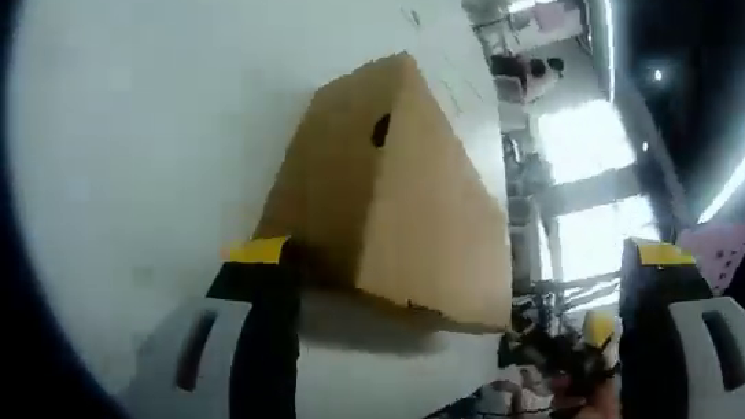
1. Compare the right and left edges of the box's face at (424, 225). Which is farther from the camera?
The right edge
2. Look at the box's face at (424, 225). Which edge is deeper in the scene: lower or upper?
The upper edge
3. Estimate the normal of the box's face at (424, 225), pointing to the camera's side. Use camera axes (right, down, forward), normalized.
x=0.81, y=-0.08, z=-0.58
